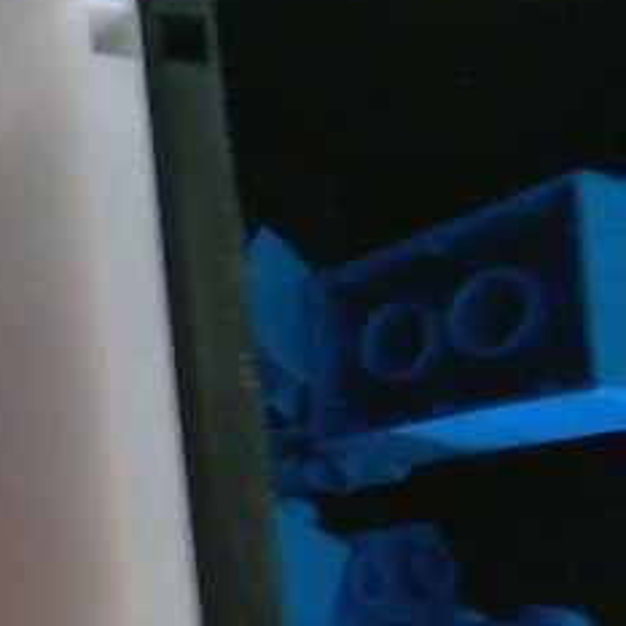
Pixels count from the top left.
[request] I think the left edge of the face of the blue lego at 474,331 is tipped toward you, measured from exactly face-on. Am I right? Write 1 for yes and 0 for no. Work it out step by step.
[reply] Normal (right, down, forward): x=-0.71, y=-0.23, z=-0.67
Result: 0
